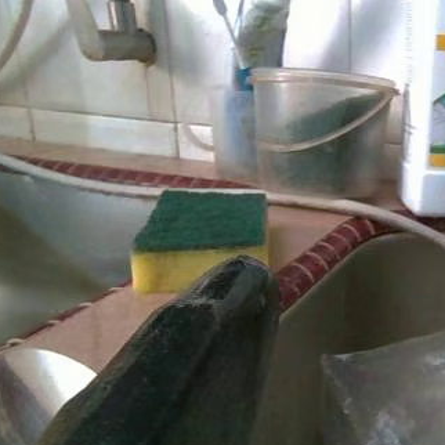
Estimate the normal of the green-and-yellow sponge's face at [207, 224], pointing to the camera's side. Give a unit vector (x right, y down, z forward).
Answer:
[-0.09, -0.93, -0.36]
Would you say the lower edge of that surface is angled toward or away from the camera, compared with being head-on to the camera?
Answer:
toward
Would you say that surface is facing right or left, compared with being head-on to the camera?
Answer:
left
